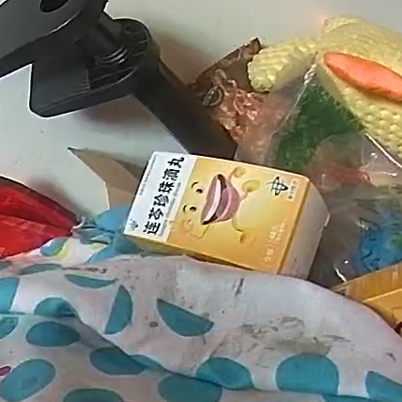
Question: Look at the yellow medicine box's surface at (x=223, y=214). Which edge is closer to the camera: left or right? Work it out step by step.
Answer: Normal (right, down, forward): (-0.44, -0.51, -0.74)
Result: The right edge.

